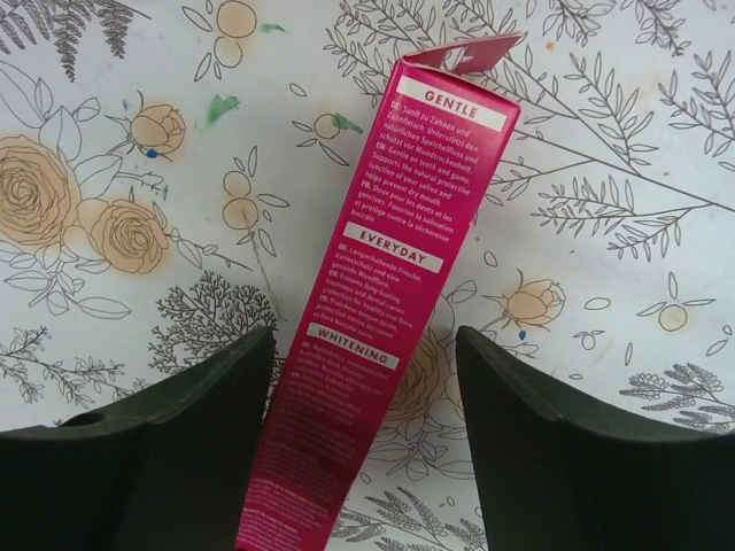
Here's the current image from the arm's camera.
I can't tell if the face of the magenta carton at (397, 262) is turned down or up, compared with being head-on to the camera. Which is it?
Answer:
down
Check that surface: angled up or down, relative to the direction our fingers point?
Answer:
up
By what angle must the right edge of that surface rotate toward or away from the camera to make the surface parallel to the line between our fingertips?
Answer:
turn it 8 degrees away from the camera
